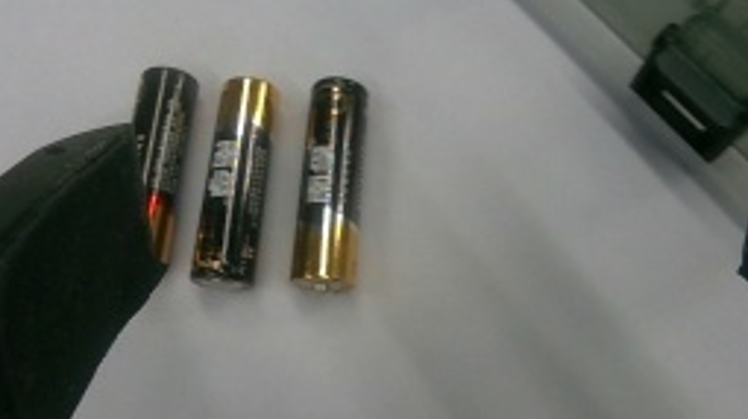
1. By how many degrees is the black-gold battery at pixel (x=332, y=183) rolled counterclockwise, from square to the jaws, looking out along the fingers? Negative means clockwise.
-3
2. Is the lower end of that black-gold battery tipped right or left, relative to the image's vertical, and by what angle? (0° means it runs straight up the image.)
Left by 5 deg.
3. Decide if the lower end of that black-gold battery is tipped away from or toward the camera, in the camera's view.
Toward.
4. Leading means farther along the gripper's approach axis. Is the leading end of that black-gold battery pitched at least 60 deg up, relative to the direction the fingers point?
No.
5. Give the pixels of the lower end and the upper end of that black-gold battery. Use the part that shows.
(x=323, y=290) and (x=340, y=78)
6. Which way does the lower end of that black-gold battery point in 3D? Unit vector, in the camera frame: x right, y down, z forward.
x=-0.05, y=0.95, z=-0.30
